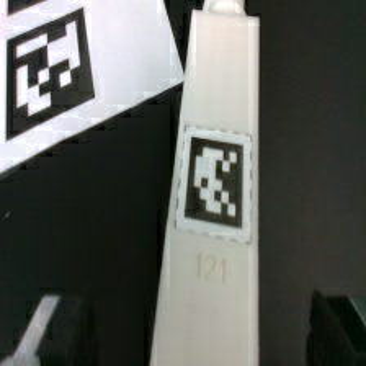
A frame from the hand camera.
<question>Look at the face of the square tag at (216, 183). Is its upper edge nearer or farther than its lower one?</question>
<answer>Farther</answer>
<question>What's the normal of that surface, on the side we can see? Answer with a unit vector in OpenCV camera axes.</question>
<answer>x=-0.04, y=-0.53, z=-0.84</answer>
